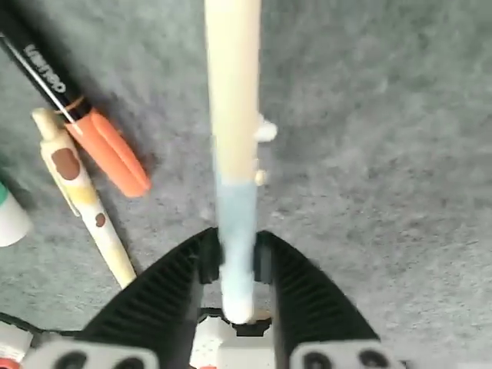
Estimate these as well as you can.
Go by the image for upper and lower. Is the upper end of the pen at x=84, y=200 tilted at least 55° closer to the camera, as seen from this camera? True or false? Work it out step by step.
Ends: upper x=35, y=109; lower x=129, y=284
Axis, lower to upper (right, down, forward): [-0.02, -0.69, -0.73]
Result: False.

